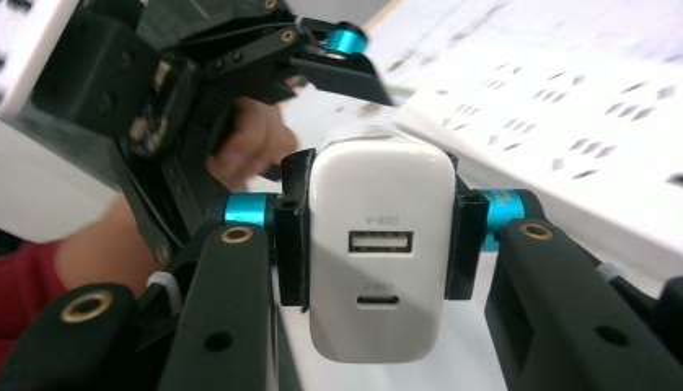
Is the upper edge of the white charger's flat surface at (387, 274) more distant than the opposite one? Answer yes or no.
No
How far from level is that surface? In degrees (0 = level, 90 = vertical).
63 degrees
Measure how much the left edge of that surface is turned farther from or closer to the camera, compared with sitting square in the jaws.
Farther from the camera by 2 degrees
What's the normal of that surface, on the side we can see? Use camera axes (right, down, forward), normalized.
(-0.02, 0.23, -0.97)
